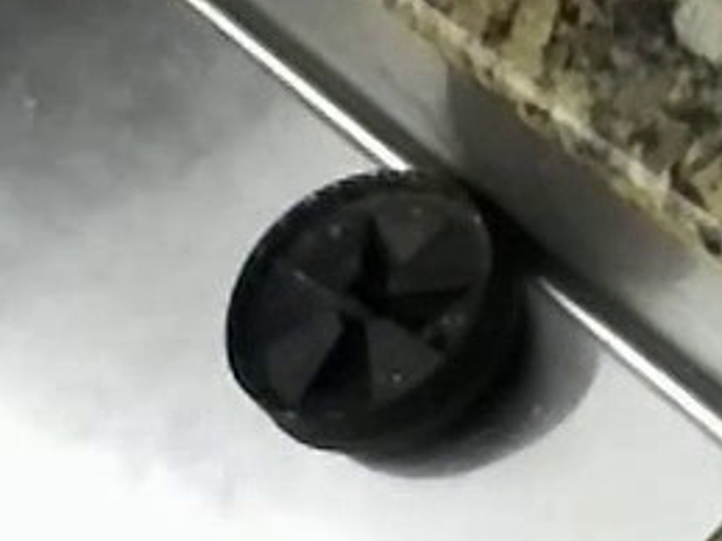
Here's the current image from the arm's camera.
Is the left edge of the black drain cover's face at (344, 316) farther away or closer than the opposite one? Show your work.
Normal (right, down, forward): (-0.41, -0.47, -0.78)
Result: farther away
